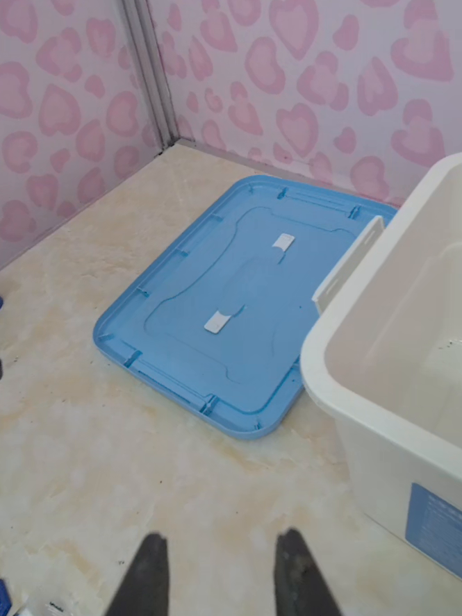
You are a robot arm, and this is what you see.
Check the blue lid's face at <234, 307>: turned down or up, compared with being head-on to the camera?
Up.
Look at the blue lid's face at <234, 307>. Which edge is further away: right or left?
Left.
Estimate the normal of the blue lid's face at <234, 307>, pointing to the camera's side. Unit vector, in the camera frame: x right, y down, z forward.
(-0.17, -0.67, -0.72)
